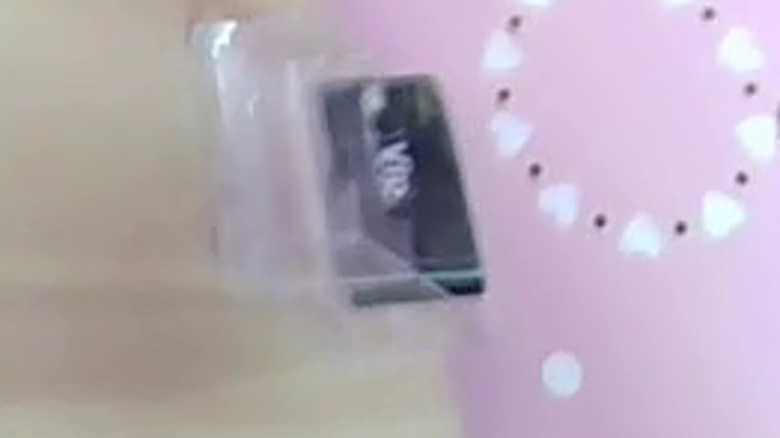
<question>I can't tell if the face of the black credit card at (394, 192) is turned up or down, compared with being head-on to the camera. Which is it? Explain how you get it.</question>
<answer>Normal (right, down, forward): (0.40, -0.48, -0.78)
Result: Up</answer>
